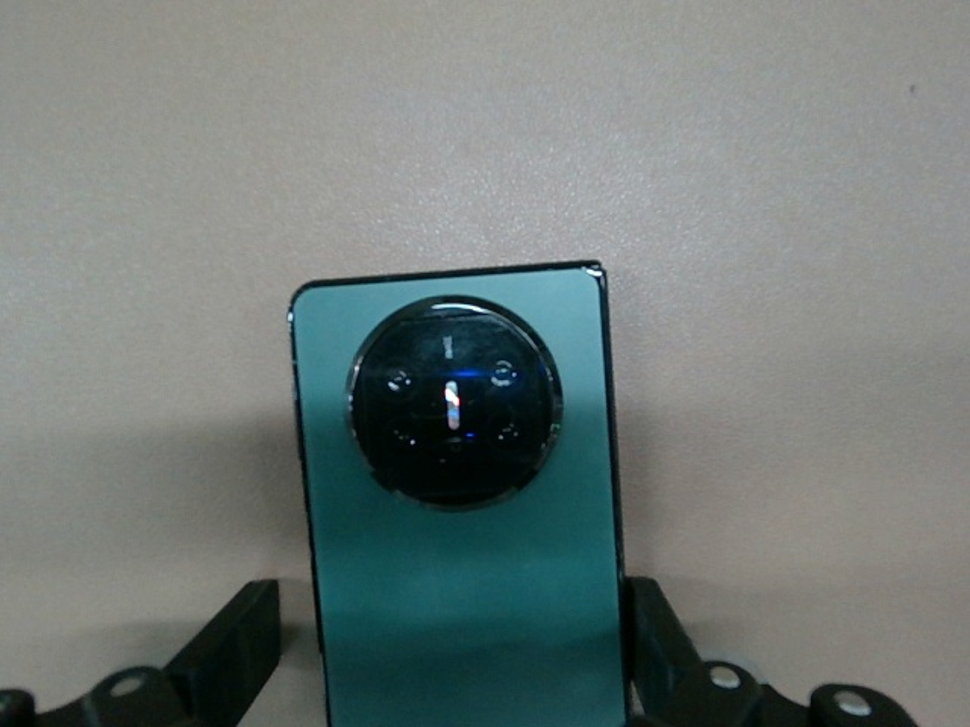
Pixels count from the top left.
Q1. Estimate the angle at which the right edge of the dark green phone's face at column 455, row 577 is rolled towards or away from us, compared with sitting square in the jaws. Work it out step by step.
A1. Normal (right, down, forward): (0.03, 0.06, -1.00)
Line between the fingertips: (1.00, -0.02, -0.01)
Result: 2 deg away

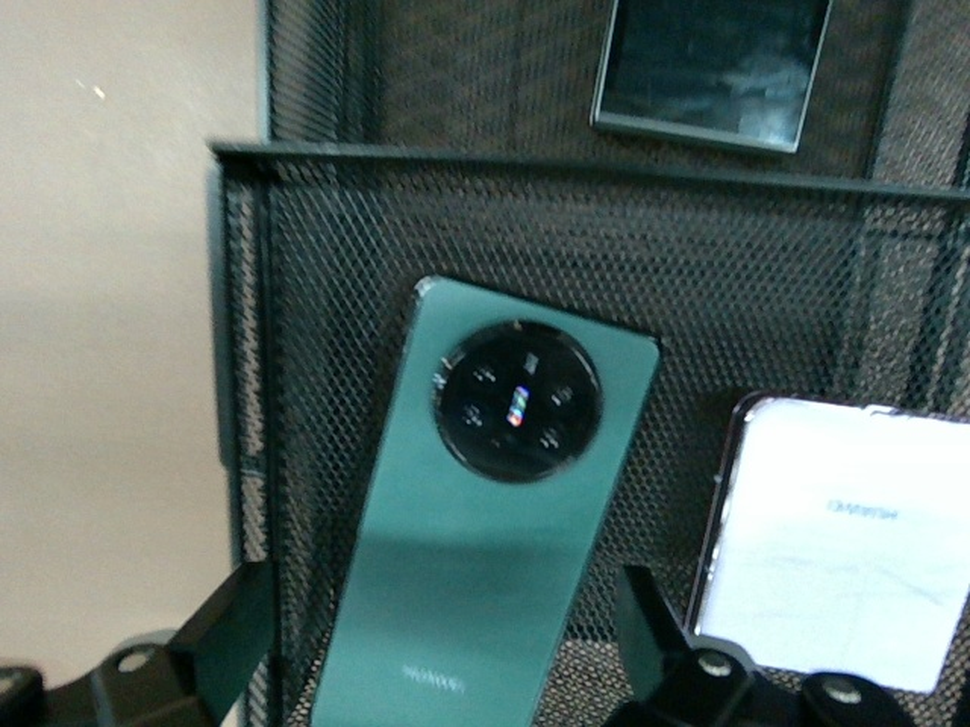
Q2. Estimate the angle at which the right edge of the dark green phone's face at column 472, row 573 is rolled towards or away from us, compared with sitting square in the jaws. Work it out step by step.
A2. Normal (right, down, forward): (-0.04, 0.18, -0.98)
Line between the fingertips: (1.00, -0.01, 0.00)
Result: 2 deg towards

